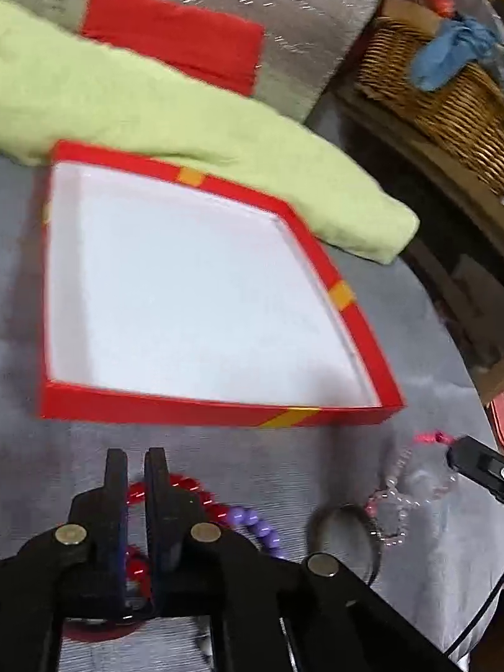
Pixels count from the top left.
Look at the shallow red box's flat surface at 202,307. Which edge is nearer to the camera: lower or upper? lower
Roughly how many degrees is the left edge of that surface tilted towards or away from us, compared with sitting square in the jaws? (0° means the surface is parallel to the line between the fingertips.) towards by 17 degrees
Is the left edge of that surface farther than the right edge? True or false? false
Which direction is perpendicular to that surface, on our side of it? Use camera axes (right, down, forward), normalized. (0.53, -0.61, -0.59)
